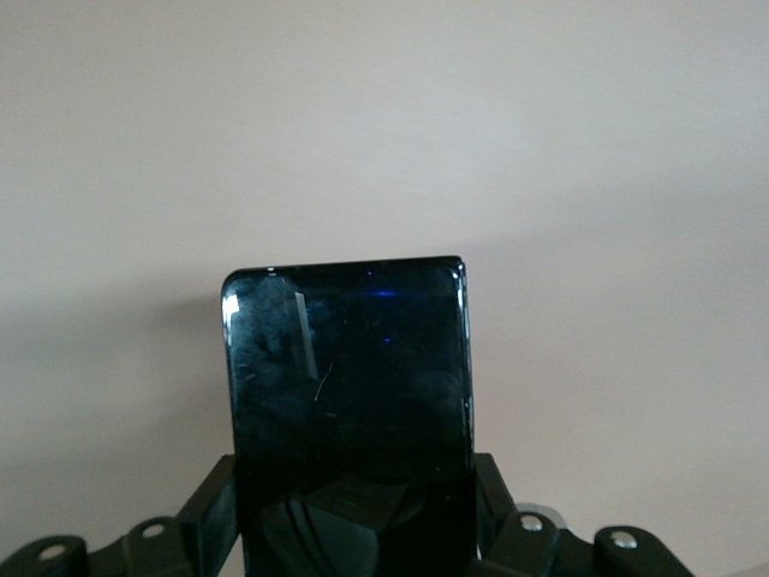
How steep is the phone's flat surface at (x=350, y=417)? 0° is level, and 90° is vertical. 14°
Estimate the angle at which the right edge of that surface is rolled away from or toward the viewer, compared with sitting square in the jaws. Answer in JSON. {"direction": "toward", "degrees": 2}
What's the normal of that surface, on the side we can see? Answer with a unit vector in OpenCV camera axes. (-0.04, 0.03, -1.00)
